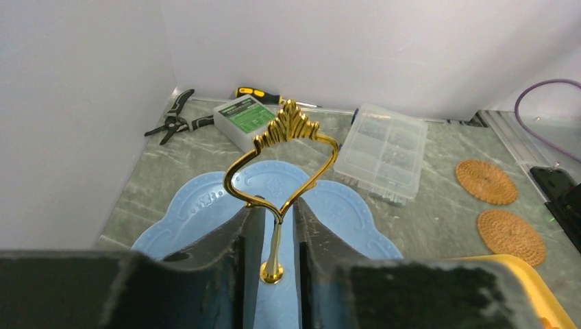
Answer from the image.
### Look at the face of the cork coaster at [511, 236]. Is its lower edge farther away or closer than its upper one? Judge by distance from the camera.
closer

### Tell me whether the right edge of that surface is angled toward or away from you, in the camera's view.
away from me

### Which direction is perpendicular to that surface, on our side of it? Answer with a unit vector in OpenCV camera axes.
(0.09, -0.70, -0.71)

